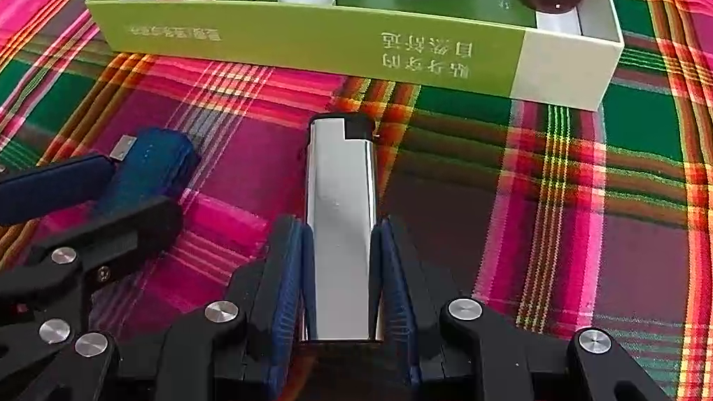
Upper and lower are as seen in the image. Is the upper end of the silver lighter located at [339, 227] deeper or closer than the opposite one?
Deeper.
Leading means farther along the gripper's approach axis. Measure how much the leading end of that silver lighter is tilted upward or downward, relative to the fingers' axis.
37° up.
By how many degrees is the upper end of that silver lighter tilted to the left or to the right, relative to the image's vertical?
0°.
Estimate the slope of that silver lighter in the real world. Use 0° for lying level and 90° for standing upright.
1°.
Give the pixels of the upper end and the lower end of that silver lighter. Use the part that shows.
[339, 113] and [339, 341]
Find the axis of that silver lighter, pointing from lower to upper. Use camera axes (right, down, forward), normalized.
[-0.02, -0.89, 0.46]
